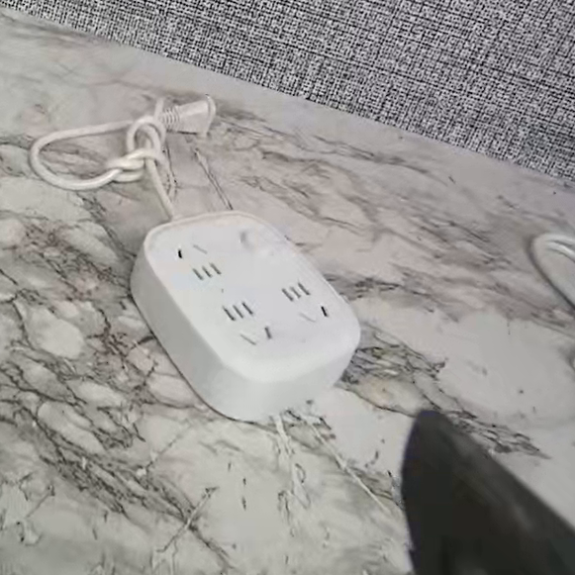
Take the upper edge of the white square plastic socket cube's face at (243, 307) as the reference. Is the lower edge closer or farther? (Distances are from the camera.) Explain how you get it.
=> Normal (right, down, forward): x=0.41, y=-0.70, z=-0.59
Result: closer
